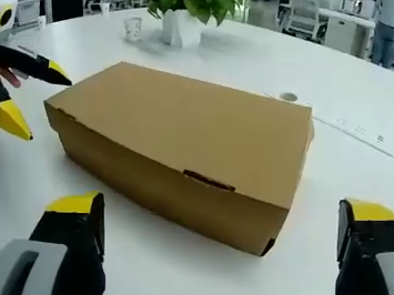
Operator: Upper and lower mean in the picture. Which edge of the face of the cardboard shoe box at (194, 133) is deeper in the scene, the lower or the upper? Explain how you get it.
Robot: Normal (right, down, forward): x=0.00, y=-0.76, z=-0.65
Result: The upper edge.
